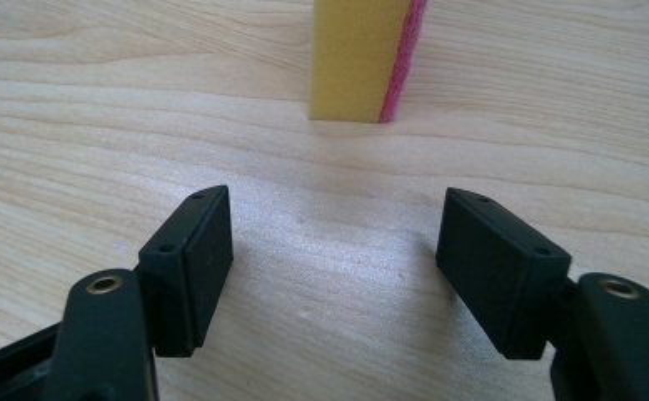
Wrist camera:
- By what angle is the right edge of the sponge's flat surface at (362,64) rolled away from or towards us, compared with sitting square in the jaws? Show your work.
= Normal (right, down, forward): (-0.07, 0.87, -0.49)
Line between the fingertips: (1.00, 0.01, 0.06)
Result: towards by 5°
